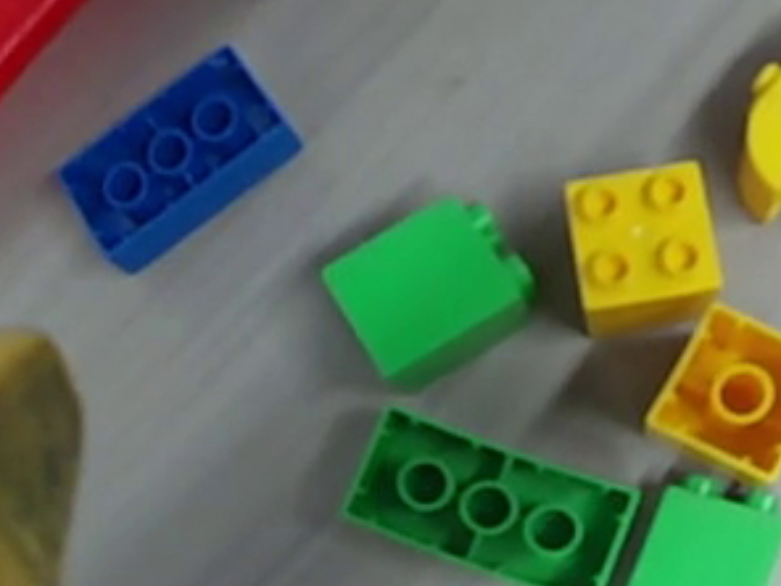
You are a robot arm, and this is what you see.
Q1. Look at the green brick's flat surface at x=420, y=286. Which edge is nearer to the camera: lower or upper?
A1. Lower

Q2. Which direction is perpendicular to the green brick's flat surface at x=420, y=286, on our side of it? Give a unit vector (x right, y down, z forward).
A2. x=-0.21, y=-0.22, z=-0.95

